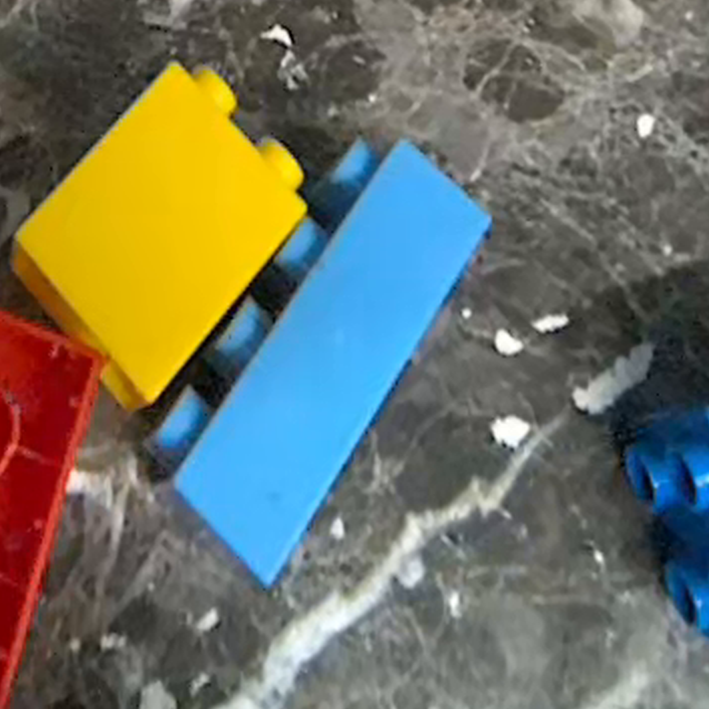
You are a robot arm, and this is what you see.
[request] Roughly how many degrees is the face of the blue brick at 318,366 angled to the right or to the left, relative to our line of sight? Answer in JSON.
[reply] {"direction": "right", "degrees": 12}
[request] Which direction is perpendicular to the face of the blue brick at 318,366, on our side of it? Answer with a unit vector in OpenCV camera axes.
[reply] [0.23, -0.10, -0.97]
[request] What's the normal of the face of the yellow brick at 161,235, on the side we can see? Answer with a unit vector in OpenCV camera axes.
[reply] [0.23, -0.09, -0.97]
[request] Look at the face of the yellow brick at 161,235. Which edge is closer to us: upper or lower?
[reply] the lower edge
